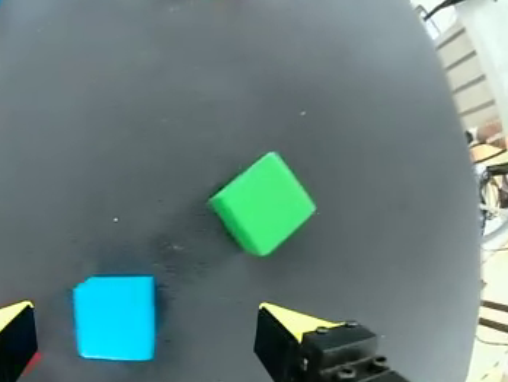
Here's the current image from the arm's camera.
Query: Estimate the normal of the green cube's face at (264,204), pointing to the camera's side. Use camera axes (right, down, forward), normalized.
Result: [0.29, -0.10, -0.95]
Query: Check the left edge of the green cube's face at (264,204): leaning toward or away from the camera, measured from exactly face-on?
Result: toward
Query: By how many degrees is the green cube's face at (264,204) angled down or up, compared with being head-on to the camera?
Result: up by 3 degrees
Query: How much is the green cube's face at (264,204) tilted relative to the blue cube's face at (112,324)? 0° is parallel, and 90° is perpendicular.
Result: 5 degrees
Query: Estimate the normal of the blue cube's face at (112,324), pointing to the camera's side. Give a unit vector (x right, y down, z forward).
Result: [0.26, -0.17, -0.95]
